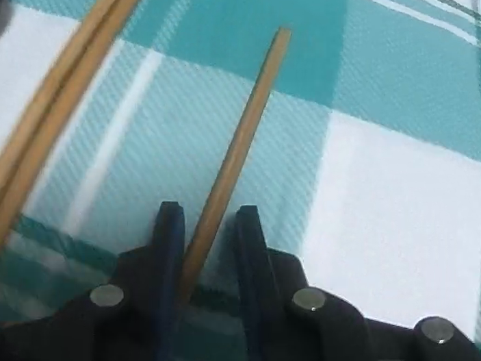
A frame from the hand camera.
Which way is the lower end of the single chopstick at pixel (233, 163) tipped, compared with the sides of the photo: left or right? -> Left.
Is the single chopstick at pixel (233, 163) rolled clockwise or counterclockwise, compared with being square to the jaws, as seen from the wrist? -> Clockwise.
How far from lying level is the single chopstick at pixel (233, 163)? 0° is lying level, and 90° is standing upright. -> 0°.
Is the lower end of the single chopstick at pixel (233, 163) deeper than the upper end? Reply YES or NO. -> NO
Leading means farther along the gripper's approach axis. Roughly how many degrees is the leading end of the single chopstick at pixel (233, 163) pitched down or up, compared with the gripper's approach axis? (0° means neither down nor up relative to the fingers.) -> 42° up.
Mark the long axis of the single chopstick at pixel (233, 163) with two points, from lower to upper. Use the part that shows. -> (178, 298) and (285, 26)
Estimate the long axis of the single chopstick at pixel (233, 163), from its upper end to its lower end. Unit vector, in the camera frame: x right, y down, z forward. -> [-0.32, 0.86, -0.39]
